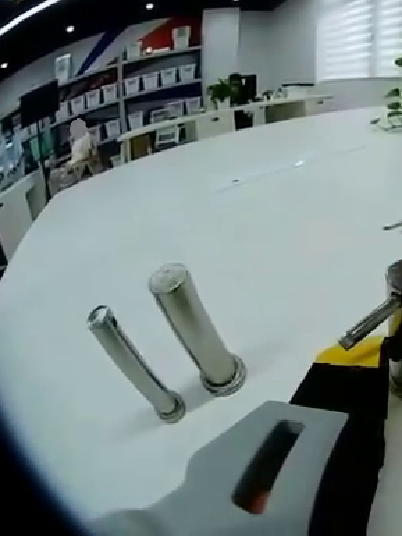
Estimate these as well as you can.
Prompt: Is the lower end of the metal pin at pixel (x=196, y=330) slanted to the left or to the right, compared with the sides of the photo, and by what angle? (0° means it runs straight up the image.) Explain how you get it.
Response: Ends: lower (x=235, y=391); upper (x=164, y=265)
Result: Right by 29°.

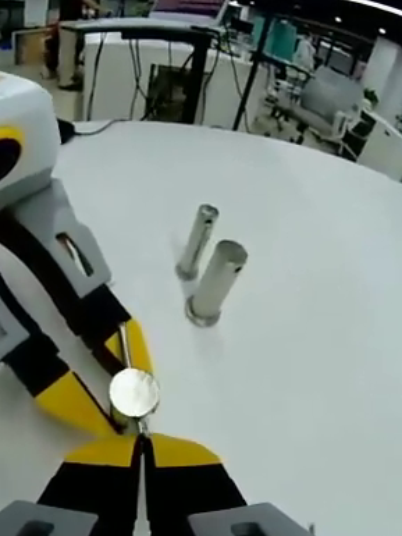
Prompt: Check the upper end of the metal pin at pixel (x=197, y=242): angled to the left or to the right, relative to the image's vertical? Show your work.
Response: Ends: upper (x=211, y=205); lower (x=182, y=279)
Result: Right.

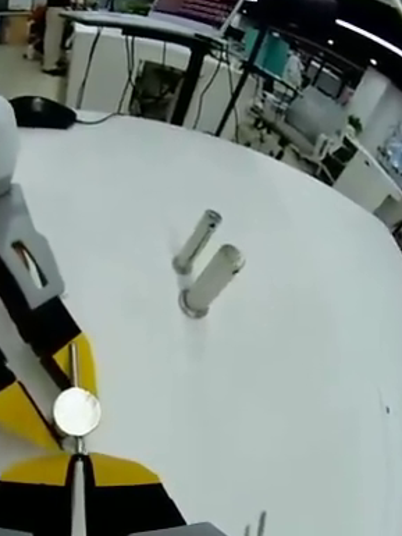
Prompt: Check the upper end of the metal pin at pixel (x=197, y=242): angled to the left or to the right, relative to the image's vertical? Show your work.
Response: Ends: upper (x=216, y=211); lower (x=176, y=272)
Result: Right.

